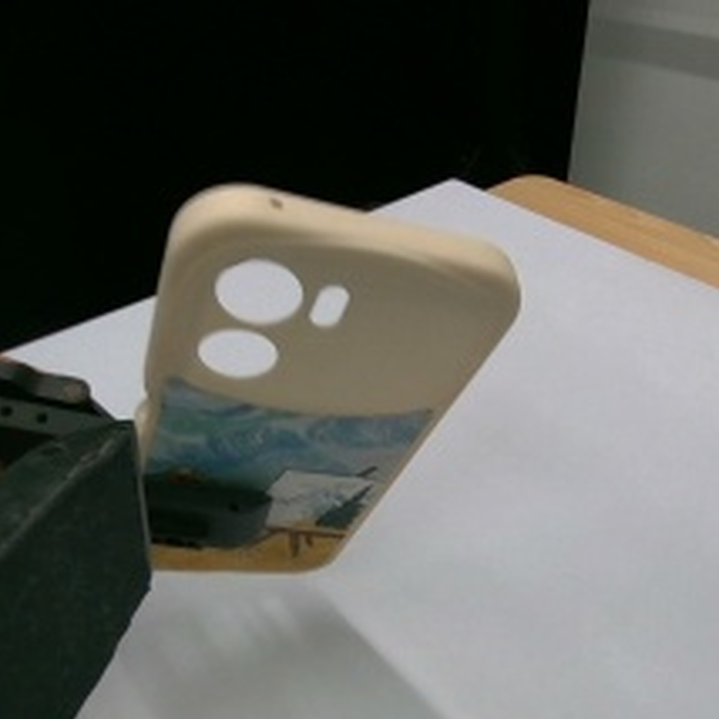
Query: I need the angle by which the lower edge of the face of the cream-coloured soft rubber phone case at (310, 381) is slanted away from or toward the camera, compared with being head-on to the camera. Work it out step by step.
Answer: Normal (right, down, forward): [0.08, 0.76, -0.64]
Result: away from the camera by 52 degrees
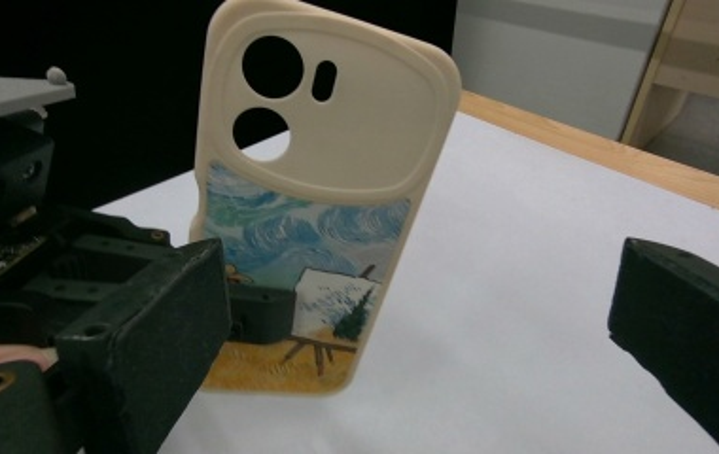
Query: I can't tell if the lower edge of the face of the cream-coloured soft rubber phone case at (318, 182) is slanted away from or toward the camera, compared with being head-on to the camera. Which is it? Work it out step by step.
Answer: Normal (right, down, forward): [0.10, 0.51, -0.86]
Result: away from the camera
